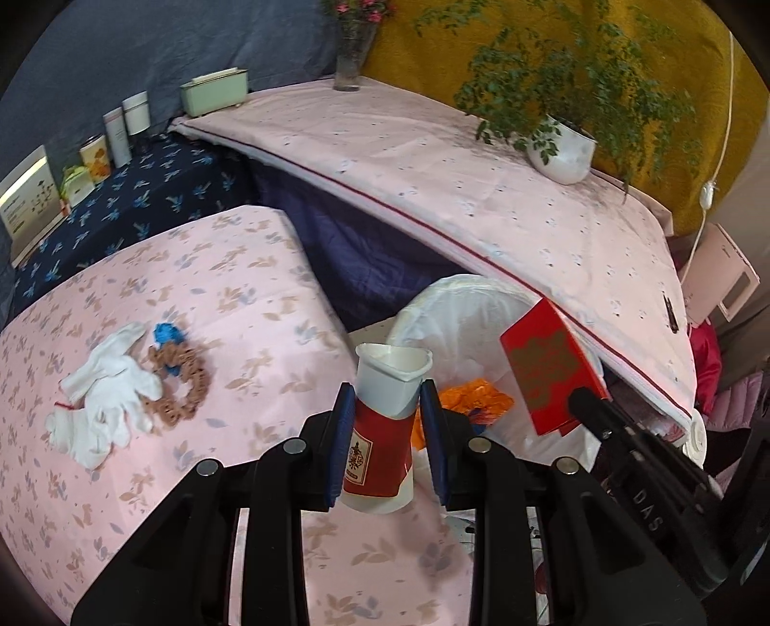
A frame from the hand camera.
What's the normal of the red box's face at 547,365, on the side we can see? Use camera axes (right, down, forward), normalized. (-0.87, -0.31, -0.39)
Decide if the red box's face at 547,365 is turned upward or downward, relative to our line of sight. up
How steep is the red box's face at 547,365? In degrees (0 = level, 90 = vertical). 65°
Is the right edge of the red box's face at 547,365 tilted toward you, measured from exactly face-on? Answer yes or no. yes
